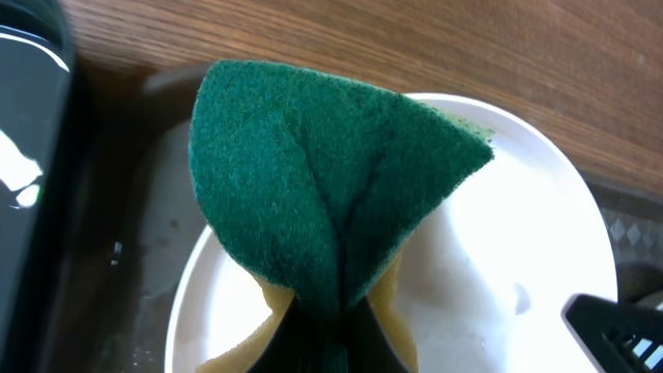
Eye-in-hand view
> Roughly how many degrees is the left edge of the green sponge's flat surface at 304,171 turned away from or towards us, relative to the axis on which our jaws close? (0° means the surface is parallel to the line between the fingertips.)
3 degrees away from us.
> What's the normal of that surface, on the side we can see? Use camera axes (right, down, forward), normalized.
x=-0.06, y=0.03, z=-1.00
